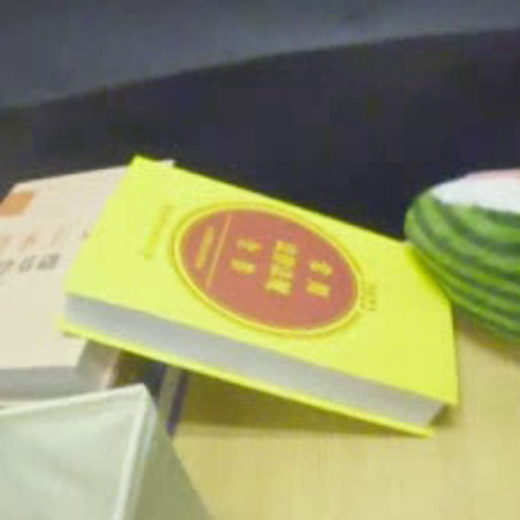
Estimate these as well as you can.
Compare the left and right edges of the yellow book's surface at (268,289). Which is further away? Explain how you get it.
Normal (right, down, forward): x=0.31, y=-0.73, z=-0.61
Result: right
